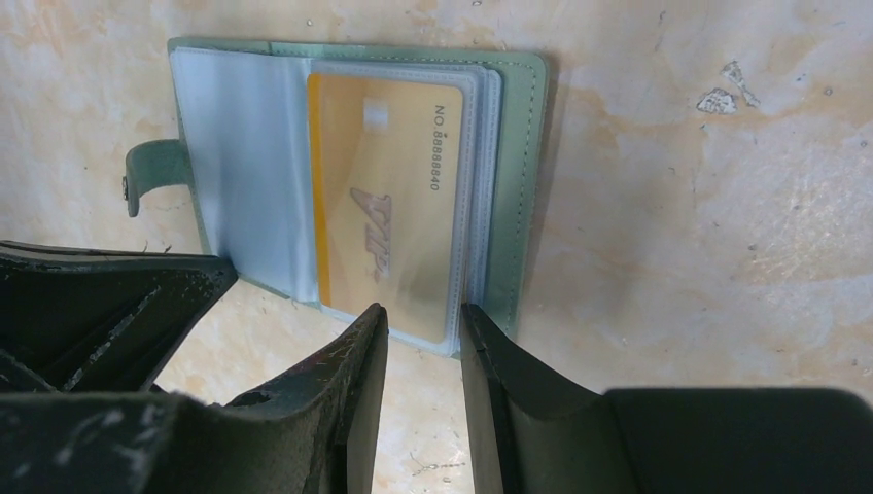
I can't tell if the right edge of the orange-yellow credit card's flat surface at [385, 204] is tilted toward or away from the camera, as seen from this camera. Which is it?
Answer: Toward
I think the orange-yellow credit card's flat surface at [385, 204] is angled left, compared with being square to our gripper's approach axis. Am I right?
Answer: Yes
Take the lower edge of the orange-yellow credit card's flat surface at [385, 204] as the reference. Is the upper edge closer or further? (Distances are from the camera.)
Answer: Closer
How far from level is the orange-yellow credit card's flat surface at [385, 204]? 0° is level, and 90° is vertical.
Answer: 1 deg
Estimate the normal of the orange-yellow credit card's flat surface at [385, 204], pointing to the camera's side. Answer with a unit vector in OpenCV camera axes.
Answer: x=-0.47, y=0.31, z=-0.82
